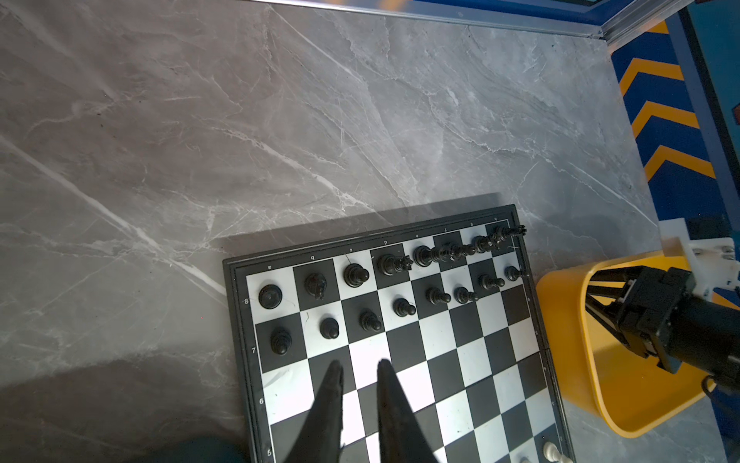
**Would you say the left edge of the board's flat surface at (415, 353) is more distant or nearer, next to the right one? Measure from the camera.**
nearer

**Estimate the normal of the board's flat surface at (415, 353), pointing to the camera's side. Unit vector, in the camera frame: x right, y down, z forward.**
[0.36, -0.14, -0.92]

